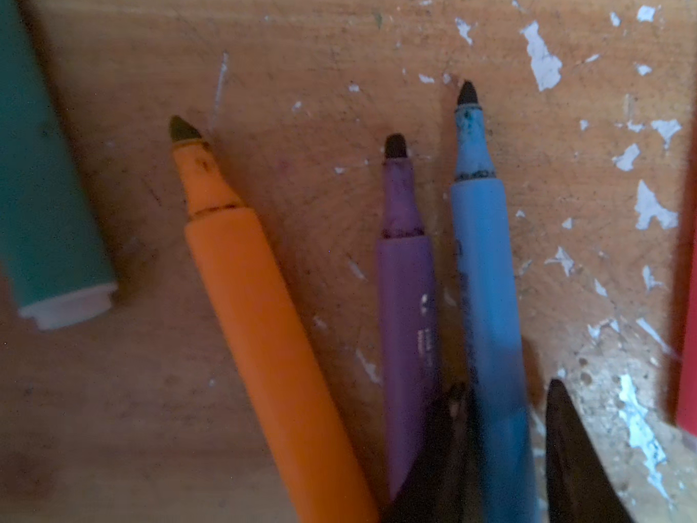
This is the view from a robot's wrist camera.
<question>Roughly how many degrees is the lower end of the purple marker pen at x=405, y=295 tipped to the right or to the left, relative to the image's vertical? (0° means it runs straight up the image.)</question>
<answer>2 deg to the right</answer>
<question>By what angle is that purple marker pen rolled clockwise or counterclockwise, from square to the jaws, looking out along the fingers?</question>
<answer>4 deg counterclockwise</answer>
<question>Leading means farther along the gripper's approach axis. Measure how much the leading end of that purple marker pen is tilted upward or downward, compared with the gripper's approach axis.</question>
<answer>56 deg upward</answer>
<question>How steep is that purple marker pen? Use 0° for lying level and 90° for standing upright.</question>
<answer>5 deg</answer>
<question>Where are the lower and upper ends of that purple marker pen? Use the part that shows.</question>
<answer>x=411, y=492 and x=399, y=134</answer>
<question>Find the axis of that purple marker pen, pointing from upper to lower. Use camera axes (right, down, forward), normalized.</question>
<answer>x=0.04, y=1.00, z=0.00</answer>
